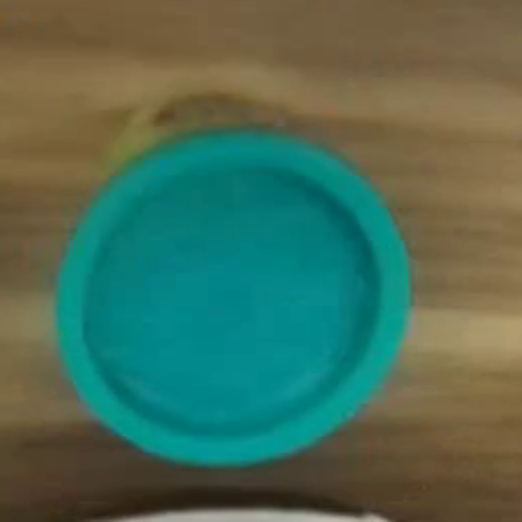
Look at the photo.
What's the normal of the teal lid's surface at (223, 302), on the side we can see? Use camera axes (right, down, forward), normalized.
x=0.18, y=0.35, z=-0.92
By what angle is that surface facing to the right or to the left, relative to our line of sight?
To the right by 10°
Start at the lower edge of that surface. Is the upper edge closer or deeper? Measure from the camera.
Closer
